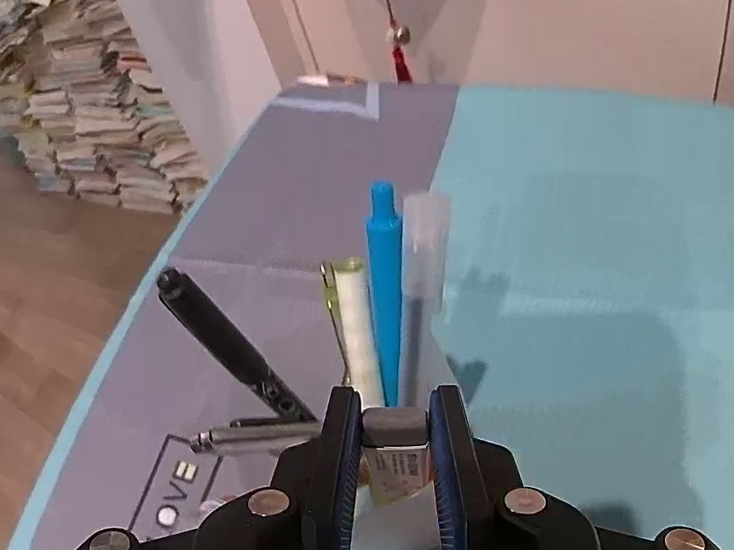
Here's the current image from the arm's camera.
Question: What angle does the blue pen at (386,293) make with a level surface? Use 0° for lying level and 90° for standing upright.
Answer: 60°

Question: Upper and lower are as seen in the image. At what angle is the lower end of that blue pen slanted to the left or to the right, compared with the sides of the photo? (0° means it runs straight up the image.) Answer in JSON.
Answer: {"direction": "right", "degrees": 1}

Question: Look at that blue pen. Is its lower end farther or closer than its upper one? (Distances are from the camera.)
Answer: farther

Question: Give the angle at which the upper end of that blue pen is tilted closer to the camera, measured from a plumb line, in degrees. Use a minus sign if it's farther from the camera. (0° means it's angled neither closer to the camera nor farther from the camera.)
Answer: -25

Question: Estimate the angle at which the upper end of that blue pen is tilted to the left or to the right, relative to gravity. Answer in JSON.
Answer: {"direction": "right", "degrees": 19}

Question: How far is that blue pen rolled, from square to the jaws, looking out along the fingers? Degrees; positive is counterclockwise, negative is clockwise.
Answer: 1

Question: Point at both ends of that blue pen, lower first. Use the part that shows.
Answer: (389,405) and (383,181)

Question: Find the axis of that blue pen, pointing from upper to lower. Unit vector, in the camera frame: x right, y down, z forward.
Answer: x=0.04, y=0.91, z=0.41

